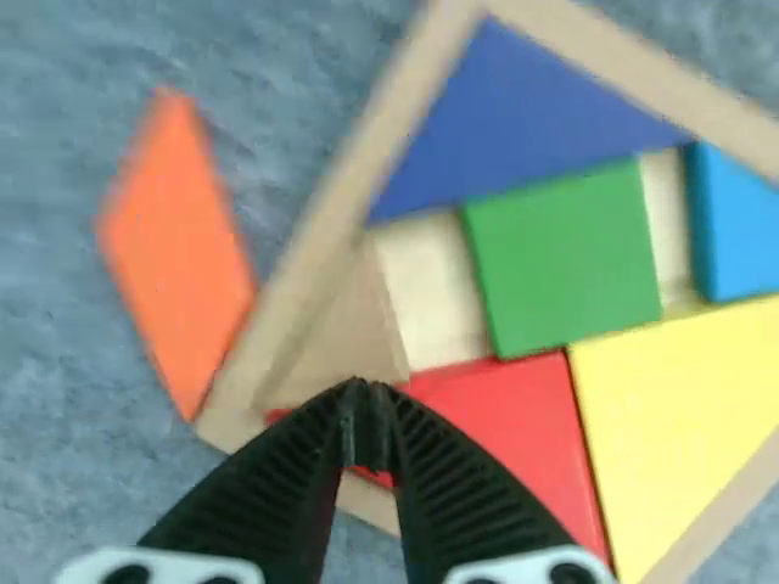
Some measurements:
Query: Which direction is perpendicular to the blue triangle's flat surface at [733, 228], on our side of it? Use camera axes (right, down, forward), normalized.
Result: (-0.07, 0.22, -0.97)
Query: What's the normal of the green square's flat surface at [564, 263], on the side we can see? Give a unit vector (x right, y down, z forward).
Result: (-0.07, 0.23, -0.97)
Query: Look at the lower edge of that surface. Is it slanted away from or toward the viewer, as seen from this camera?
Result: Away.
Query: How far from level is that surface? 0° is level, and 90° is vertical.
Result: 1 degree.
